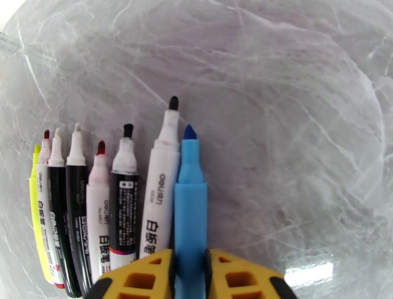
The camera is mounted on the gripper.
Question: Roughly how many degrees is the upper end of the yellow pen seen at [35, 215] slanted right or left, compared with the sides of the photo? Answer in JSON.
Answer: {"direction": "left", "degrees": 6}

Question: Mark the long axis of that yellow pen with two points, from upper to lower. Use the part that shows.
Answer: [34, 144] and [49, 283]

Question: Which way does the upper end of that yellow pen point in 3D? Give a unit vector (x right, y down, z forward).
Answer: [0.02, -1.00, 0.09]

